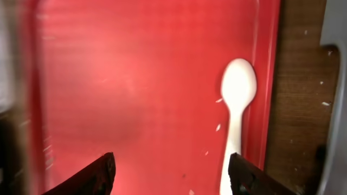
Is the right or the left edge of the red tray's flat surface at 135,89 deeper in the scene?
The left edge.
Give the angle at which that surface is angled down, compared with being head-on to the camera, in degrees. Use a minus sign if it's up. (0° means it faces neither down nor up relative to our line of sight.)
4
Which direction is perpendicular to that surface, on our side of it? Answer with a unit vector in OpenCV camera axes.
(-0.21, 0.11, -0.97)
